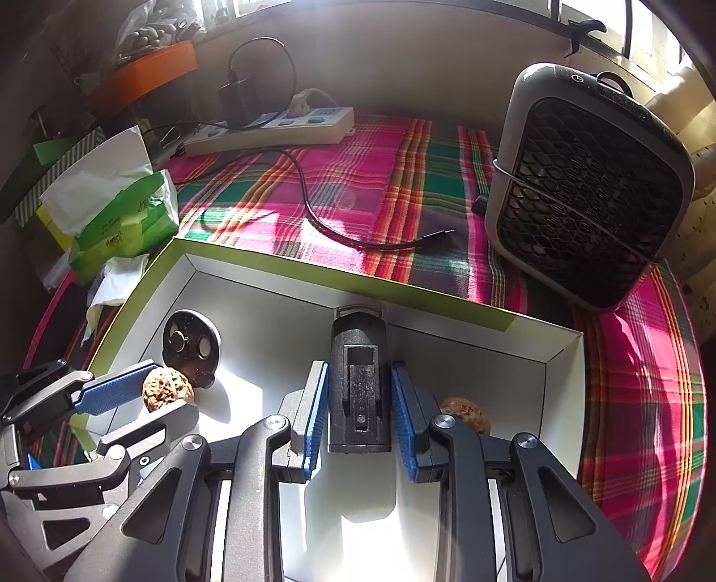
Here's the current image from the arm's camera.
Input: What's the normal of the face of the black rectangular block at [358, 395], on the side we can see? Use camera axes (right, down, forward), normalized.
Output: x=-0.05, y=-0.51, z=-0.86
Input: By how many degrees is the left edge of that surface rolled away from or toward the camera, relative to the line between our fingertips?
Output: 3 degrees away
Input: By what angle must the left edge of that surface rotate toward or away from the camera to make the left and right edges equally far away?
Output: Turn it 3 degrees toward the camera
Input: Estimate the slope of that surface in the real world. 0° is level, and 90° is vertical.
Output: 6 degrees
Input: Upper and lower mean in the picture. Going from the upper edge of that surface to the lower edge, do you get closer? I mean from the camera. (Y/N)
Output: Y
